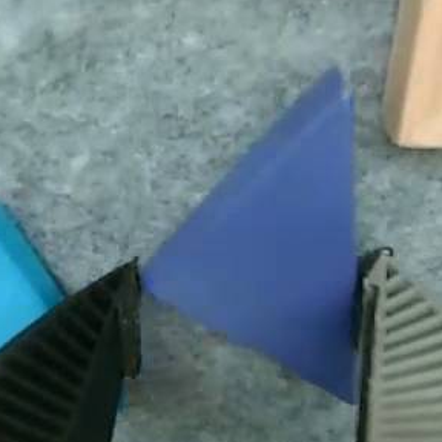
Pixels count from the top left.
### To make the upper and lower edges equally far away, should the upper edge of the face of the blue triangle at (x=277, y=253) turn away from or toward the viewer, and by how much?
turn it away from the viewer by 37 degrees

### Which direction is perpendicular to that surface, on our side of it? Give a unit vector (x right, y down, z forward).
[-0.05, 0.56, -0.83]

